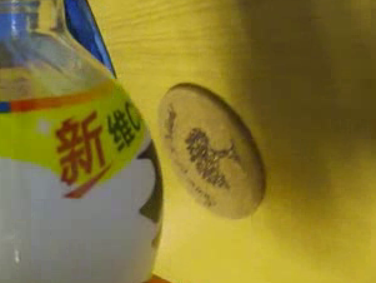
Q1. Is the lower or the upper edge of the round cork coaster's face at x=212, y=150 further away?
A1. Lower.

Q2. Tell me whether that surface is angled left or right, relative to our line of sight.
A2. Left.

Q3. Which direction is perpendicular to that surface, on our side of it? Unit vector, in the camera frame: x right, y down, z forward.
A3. (-0.78, 0.44, -0.44)

